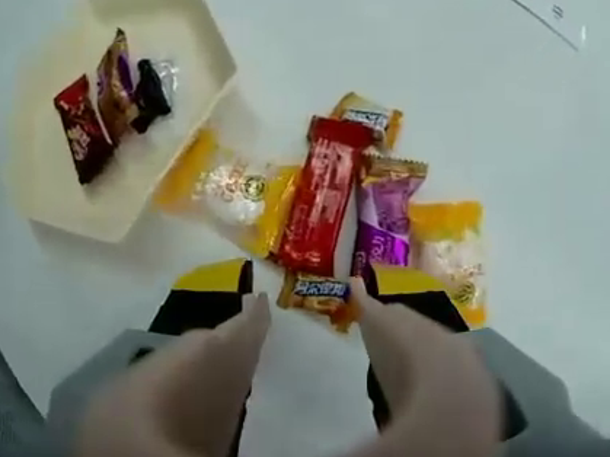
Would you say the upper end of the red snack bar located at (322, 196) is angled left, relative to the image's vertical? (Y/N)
N
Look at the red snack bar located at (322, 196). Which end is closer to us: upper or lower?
The lower end
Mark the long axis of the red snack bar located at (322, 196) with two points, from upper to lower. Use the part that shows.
(343, 118) and (300, 272)
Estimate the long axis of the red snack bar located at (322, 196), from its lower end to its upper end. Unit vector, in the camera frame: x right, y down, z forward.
[0.28, -0.95, 0.12]
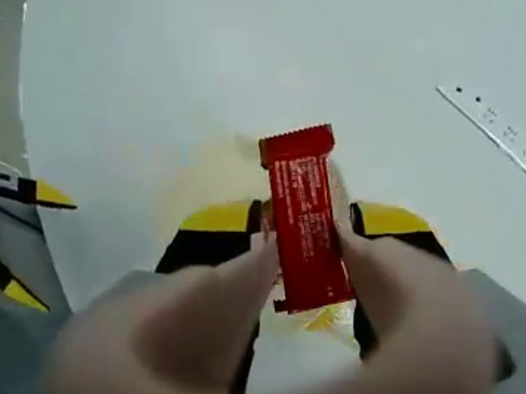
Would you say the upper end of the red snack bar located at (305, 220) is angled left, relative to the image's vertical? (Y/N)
Y
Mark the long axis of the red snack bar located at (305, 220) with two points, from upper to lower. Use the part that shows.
(290, 130) and (321, 309)
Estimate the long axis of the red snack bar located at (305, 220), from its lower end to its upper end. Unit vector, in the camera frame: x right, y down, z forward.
[-0.14, -0.99, 0.02]
